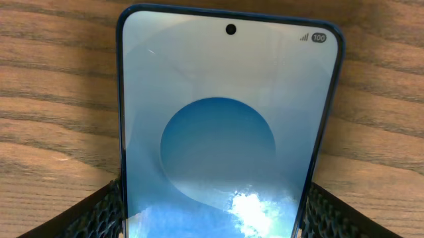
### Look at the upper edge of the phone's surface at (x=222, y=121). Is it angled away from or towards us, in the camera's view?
Towards us

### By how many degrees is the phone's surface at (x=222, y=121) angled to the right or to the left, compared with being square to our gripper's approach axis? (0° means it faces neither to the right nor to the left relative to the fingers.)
To the left by 1°

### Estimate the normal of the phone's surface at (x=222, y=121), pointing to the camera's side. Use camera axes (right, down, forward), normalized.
[-0.03, 0.31, -0.95]

